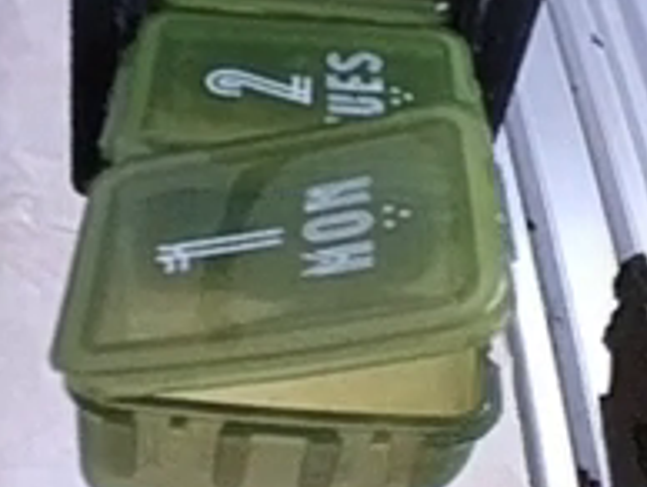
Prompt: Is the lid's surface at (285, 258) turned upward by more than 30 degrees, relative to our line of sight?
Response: yes

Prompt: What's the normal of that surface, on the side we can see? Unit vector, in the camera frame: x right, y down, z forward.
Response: [-0.04, -0.65, -0.76]

